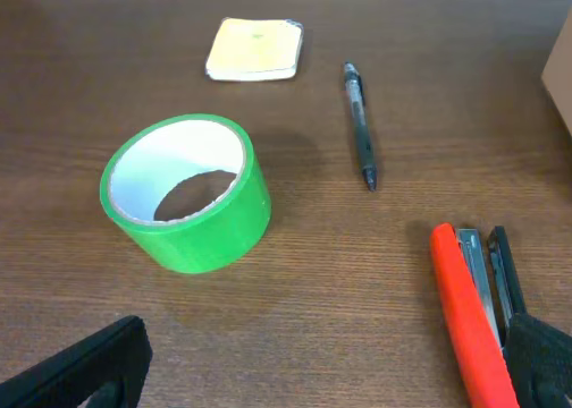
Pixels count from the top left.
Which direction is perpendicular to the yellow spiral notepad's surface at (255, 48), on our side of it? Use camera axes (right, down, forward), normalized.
[-0.18, -0.54, -0.82]
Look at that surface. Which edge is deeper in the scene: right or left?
Left.
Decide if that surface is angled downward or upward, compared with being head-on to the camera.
Up.
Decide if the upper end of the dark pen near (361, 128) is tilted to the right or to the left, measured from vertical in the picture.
Left.
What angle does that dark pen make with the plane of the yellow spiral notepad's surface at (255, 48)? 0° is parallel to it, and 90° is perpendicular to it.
2°.
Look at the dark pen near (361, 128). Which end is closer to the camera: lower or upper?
Lower.
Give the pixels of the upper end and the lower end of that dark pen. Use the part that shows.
(349, 62) and (372, 191)
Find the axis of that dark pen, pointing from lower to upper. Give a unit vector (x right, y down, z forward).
[0.00, -0.81, 0.59]
